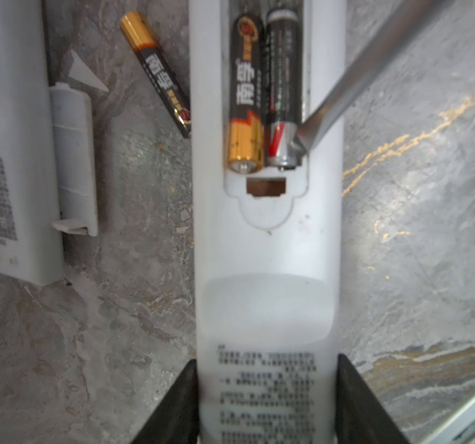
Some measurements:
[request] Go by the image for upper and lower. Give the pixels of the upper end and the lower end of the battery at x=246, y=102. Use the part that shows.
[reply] x=248, y=11 and x=244, y=174
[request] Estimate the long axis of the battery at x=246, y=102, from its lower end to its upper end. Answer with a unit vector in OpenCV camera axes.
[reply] [0.02, -1.00, 0.05]
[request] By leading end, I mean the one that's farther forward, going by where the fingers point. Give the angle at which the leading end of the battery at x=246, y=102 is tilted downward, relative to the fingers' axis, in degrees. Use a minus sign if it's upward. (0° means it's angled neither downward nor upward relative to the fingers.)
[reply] -62
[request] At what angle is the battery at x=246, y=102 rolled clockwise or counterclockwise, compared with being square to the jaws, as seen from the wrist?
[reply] 2 degrees CW.
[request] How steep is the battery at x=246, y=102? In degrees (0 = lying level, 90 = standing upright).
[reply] 18 degrees.
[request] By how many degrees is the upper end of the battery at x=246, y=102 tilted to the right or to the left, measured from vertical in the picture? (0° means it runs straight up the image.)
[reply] 1 degree right.
